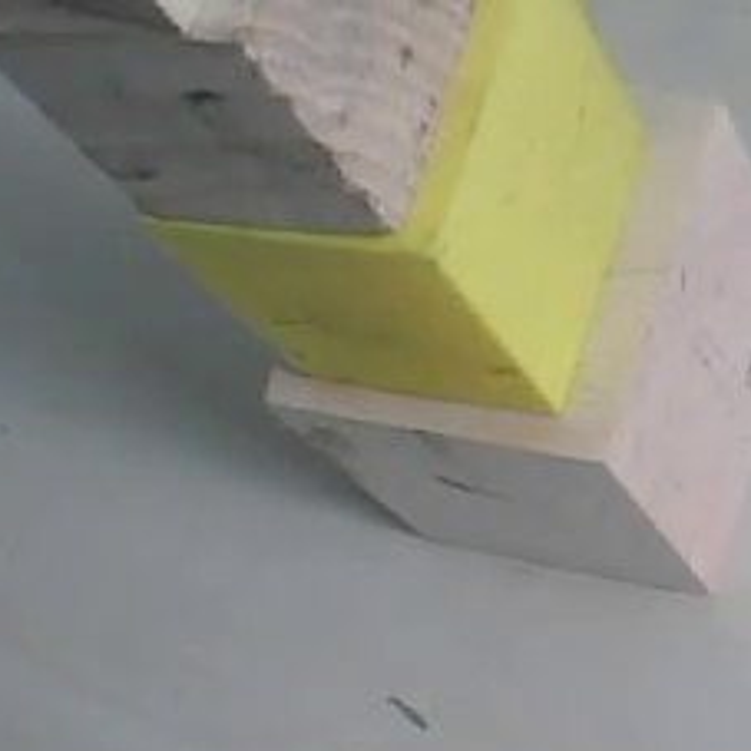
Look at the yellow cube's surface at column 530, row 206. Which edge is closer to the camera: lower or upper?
The upper edge

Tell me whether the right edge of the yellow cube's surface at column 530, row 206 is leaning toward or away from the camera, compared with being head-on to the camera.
Away from the camera

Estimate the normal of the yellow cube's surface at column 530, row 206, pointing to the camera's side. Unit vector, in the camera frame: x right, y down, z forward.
[0.83, 0.11, -0.55]

